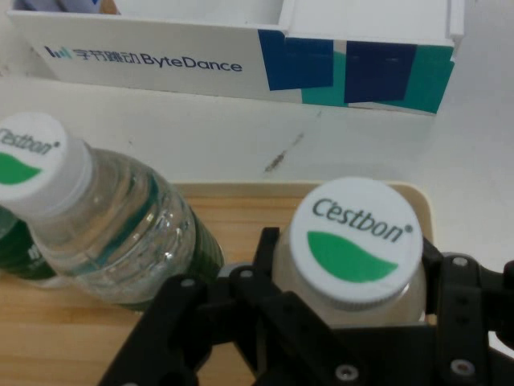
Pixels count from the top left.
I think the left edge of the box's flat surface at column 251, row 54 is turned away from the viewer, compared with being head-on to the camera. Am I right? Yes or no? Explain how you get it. Normal (right, down, forward): (-0.18, 0.92, -0.36)
Result: yes
